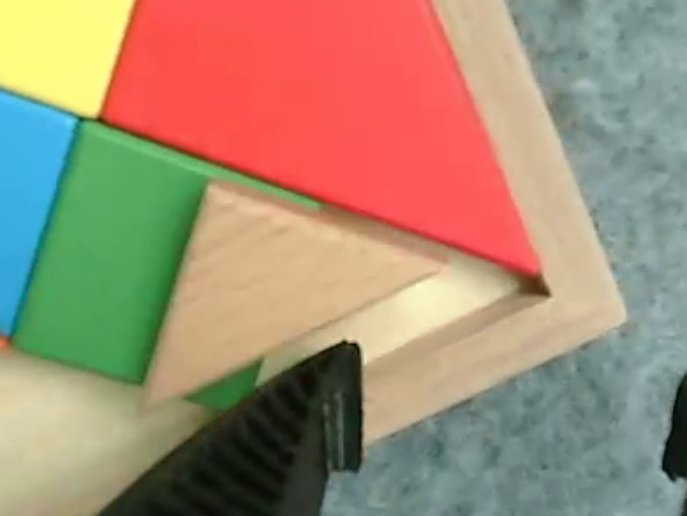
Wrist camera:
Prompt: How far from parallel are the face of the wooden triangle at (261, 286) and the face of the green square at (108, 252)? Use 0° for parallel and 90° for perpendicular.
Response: 3 degrees.

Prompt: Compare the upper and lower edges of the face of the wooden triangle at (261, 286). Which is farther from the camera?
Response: The lower edge.

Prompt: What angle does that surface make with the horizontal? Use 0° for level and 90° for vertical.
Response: 3 degrees.

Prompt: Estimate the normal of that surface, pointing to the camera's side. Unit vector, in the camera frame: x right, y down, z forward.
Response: [0.06, 0.28, -0.96]

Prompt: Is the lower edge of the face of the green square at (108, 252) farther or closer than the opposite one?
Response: Farther.

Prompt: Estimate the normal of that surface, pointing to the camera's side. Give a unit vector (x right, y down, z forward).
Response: [0.03, 0.25, -0.97]

